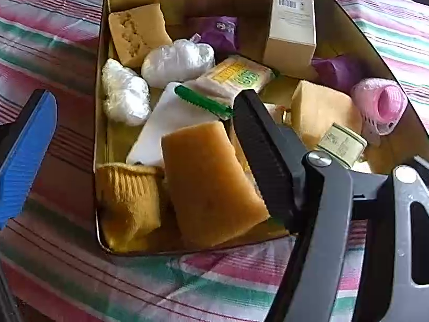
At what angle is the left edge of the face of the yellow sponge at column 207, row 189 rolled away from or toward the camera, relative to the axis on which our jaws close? away from the camera by 21°
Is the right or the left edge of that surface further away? the left edge
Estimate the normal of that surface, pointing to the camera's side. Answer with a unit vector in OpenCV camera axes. [-0.13, -0.04, -0.99]
